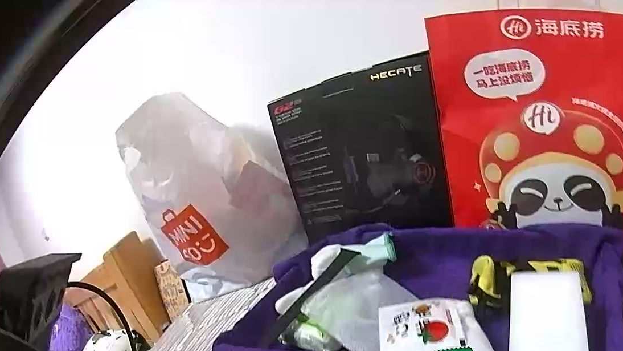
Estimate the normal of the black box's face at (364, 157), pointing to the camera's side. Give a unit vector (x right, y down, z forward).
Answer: x=-0.55, y=0.29, z=-0.78
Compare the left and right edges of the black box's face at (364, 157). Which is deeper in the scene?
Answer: Left.
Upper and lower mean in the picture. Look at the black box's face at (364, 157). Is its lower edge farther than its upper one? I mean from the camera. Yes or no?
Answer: Yes.
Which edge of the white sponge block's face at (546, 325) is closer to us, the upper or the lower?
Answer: Lower.
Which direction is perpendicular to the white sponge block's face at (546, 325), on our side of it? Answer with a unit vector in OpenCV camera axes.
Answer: x=-0.49, y=-0.81, z=-0.31
